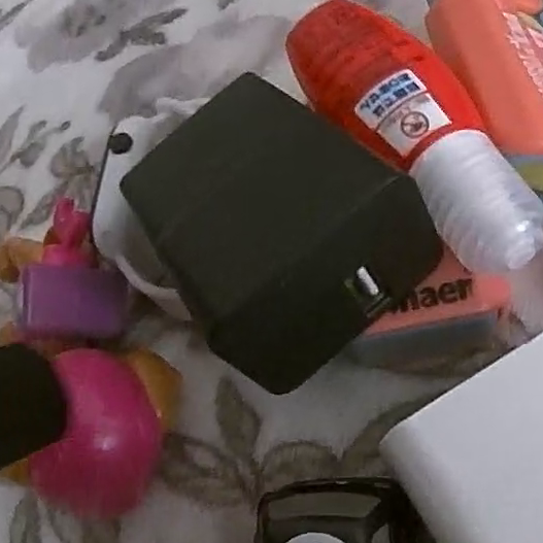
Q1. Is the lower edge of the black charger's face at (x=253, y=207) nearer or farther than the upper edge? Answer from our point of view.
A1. nearer

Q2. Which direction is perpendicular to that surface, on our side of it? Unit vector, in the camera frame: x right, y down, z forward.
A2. [-0.43, -0.50, -0.75]

